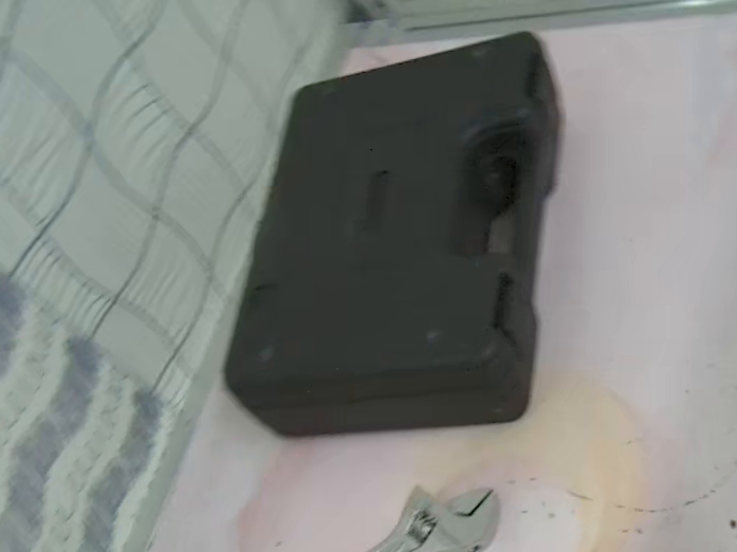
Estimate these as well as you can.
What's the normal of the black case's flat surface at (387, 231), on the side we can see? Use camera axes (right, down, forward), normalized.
(-0.43, -0.64, -0.64)
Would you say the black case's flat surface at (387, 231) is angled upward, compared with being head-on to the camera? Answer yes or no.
yes
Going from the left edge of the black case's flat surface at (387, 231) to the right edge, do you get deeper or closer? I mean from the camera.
closer
